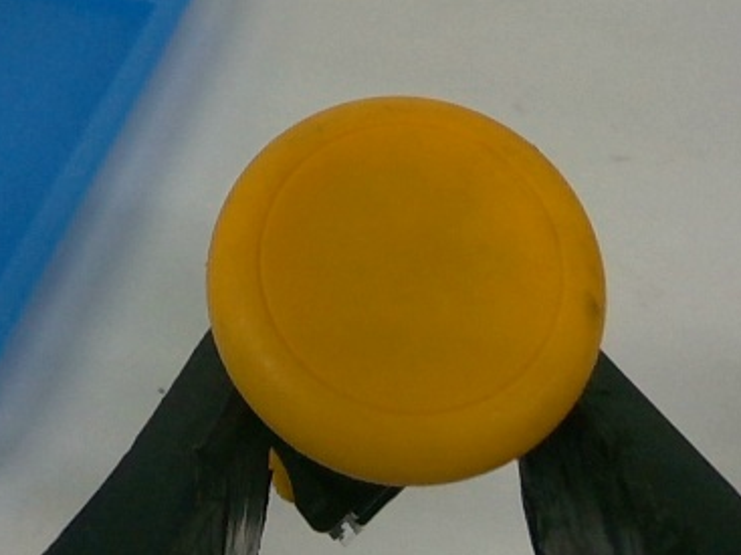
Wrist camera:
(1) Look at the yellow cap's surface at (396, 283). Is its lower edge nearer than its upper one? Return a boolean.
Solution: true
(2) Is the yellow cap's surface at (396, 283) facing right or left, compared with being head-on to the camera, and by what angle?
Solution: 7 degrees right
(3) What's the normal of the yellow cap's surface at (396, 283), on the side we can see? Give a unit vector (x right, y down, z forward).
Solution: (0.08, -0.32, -0.94)
